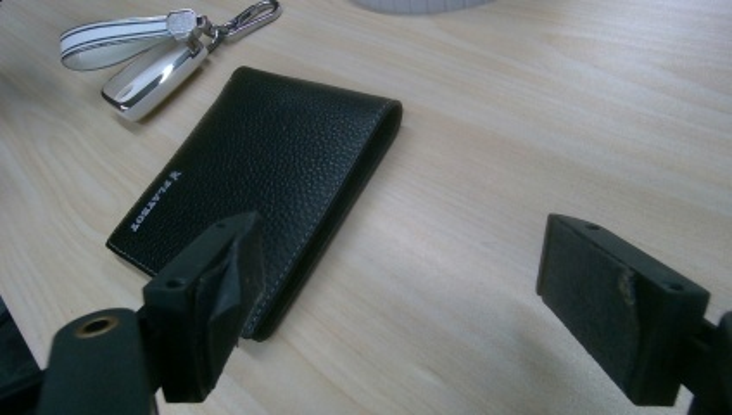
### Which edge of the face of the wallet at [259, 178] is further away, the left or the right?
Left.

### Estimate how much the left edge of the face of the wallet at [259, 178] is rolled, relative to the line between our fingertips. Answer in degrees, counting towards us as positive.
-15

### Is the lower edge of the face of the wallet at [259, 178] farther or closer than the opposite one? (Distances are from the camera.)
Closer.

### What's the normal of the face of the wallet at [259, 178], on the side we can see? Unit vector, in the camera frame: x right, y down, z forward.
x=-0.25, y=-0.47, z=-0.85

